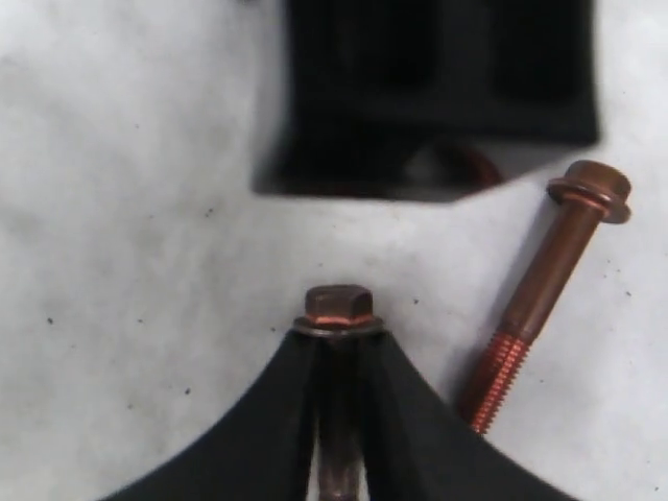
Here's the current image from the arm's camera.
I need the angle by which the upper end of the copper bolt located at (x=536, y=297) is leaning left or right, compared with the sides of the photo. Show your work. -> Ends: upper (x=609, y=166); lower (x=466, y=424)
Result: 29 deg right
